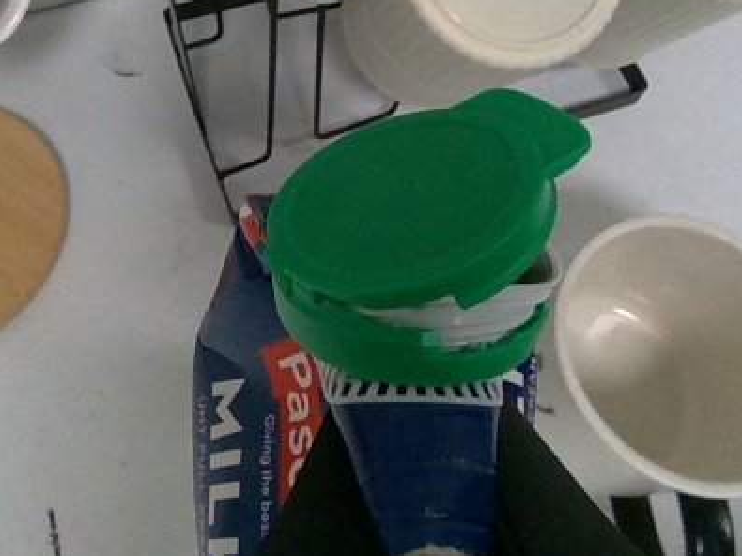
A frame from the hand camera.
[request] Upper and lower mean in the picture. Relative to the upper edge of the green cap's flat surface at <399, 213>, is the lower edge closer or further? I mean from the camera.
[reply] Closer.
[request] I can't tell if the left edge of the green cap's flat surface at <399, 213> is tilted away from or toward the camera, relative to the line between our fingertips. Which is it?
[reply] Away.
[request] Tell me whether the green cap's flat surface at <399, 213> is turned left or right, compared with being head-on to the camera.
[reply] Left.
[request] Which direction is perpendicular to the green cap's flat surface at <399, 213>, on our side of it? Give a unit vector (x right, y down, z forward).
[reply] x=-0.26, y=-0.62, z=-0.74
